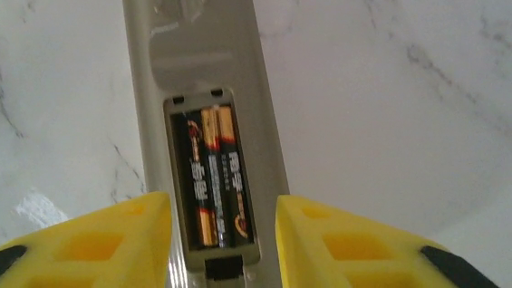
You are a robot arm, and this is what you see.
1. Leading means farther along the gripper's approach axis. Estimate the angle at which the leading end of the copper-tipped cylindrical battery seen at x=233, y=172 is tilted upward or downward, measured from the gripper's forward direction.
Upward by 59°.
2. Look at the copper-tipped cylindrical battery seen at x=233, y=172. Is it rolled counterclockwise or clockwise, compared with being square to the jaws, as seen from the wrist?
Counterclockwise.
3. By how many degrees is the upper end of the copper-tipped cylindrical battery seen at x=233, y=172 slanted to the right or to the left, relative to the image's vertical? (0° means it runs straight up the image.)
To the left by 9°.
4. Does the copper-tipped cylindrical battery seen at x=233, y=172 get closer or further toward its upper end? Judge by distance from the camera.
Closer.
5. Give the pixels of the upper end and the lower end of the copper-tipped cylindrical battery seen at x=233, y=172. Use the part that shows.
x=223, y=106 and x=244, y=245
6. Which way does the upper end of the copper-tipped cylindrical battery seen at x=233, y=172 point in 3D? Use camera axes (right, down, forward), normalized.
(-0.15, -0.98, -0.09)
